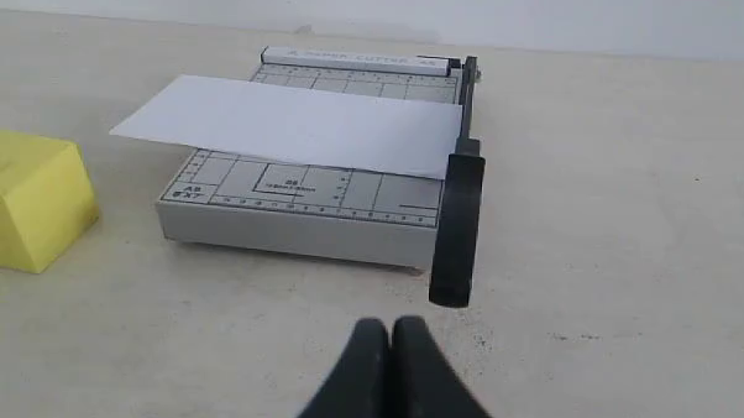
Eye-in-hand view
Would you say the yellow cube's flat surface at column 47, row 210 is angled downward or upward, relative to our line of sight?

Downward.

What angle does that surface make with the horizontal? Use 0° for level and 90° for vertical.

89 degrees.

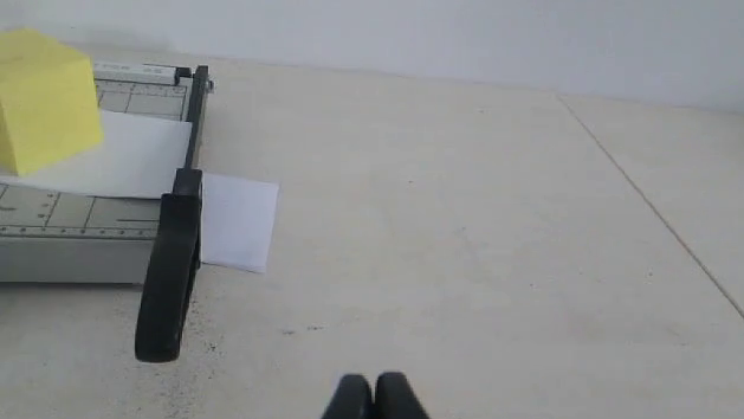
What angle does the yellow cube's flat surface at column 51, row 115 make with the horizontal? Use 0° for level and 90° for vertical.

89 degrees.

